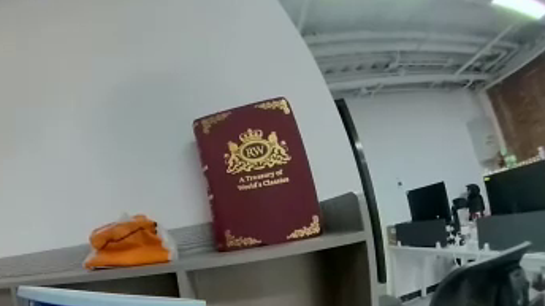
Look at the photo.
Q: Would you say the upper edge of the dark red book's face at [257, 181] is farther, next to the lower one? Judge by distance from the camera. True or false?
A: True.
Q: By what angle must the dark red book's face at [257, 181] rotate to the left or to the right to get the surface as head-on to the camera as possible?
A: Turn it left by 5 deg.
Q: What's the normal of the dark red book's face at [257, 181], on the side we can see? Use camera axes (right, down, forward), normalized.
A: [0.13, -0.32, -0.94]
